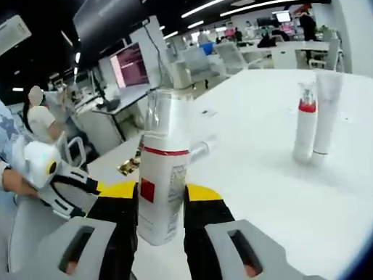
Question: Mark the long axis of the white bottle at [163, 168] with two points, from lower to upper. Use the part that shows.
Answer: [154, 245] and [170, 90]

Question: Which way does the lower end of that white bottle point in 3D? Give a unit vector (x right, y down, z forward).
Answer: x=-0.11, y=0.97, z=0.22

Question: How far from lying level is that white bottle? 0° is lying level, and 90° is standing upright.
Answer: 61°

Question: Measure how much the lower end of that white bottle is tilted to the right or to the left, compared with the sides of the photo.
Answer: 6° left

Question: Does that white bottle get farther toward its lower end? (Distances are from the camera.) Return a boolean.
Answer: true

